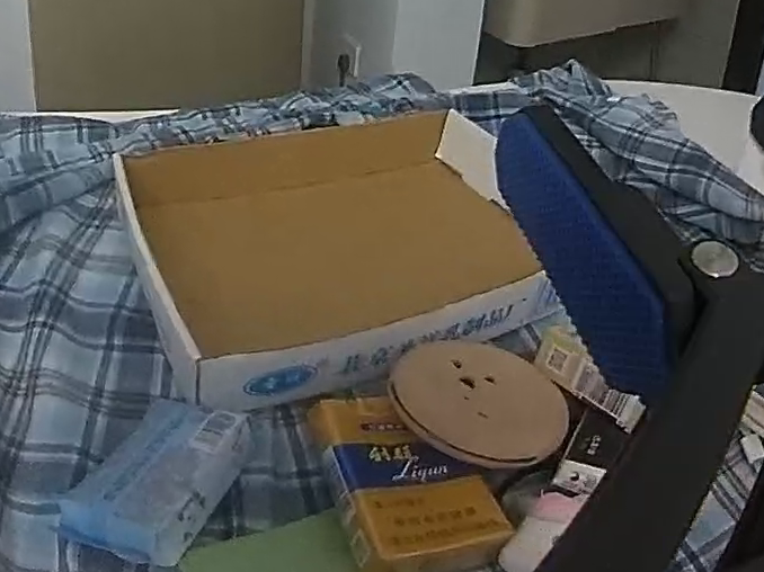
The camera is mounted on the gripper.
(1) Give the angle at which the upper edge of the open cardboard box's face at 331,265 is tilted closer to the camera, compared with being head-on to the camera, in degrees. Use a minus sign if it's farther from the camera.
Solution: -52
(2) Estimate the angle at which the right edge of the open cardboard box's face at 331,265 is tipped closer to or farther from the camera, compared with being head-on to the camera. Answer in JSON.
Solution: {"direction": "farther", "degrees": 9}
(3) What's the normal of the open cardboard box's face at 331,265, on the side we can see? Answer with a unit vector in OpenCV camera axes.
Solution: x=0.13, y=-0.76, z=-0.63
